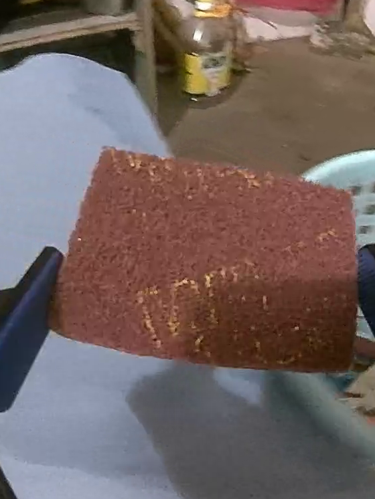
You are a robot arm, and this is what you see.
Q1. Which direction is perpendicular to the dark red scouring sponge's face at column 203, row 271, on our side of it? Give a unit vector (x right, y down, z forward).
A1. x=0.01, y=-0.37, z=-0.93

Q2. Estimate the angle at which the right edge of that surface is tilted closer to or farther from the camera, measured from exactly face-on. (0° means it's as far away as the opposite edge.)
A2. farther by 3 deg

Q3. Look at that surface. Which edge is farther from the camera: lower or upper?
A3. upper

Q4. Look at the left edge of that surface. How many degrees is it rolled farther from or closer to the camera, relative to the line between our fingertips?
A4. closer by 2 deg

